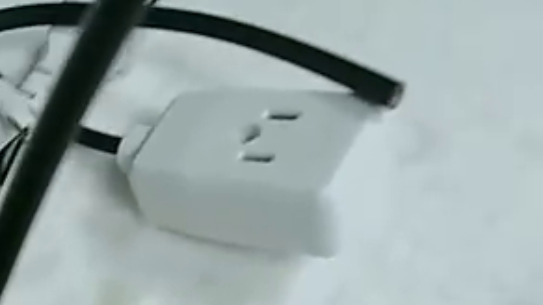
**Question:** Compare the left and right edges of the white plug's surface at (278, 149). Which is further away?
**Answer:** Left

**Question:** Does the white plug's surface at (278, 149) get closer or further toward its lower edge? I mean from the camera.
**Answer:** Closer

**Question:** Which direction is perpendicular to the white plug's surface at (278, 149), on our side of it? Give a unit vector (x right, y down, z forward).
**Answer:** (-0.24, -0.68, -0.69)

